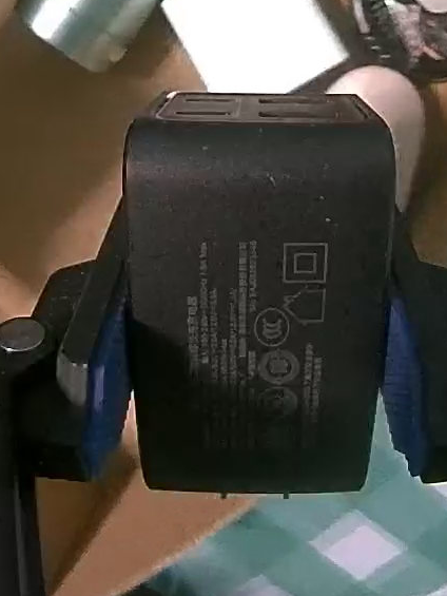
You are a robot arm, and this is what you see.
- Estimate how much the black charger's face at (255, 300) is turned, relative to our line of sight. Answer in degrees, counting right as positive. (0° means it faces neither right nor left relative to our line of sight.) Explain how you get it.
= Normal (right, down, forward): x=-0.07, y=0.29, z=-0.96
Result: -1
